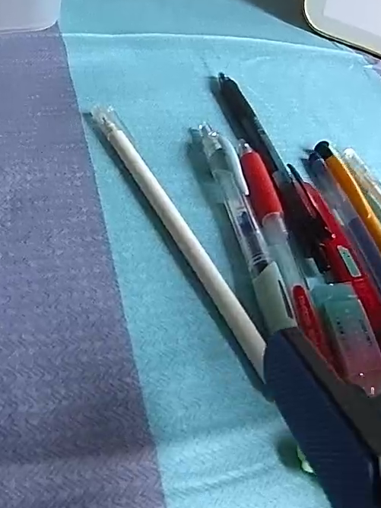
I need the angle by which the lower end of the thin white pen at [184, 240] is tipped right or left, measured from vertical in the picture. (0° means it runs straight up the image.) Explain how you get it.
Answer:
Ends: lower [269, 374]; upper [94, 107]
Result: 33° right
